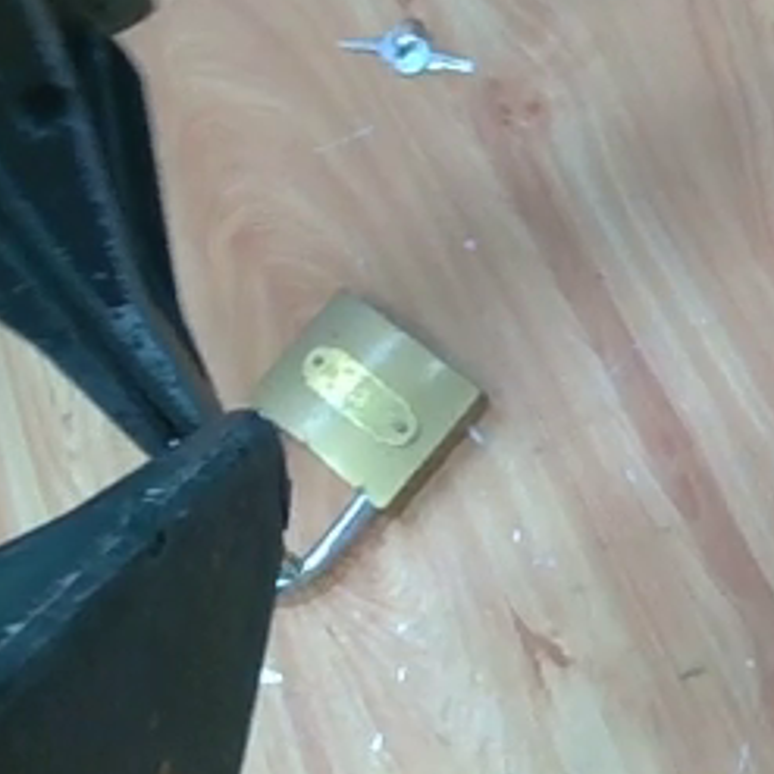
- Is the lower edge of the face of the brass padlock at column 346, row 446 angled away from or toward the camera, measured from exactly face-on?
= Toward
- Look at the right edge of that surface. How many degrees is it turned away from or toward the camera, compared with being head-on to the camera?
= Toward by 19 deg
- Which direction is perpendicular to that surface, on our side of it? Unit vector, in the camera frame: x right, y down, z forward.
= [-0.30, -0.22, -0.93]
